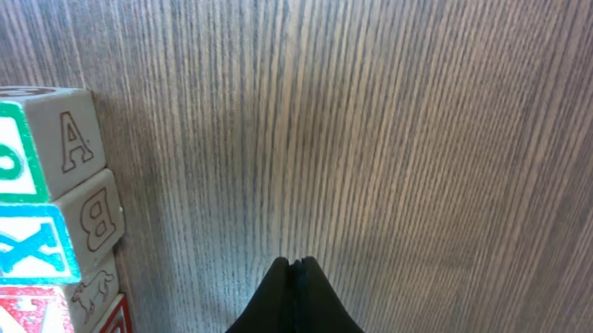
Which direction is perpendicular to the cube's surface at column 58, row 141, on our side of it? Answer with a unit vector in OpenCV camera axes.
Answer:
x=1.00, y=0.00, z=0.03
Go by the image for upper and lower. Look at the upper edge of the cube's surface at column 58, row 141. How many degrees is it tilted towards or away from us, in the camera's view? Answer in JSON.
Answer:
{"direction": "away", "degrees": 3}
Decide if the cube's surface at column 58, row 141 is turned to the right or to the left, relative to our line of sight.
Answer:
right
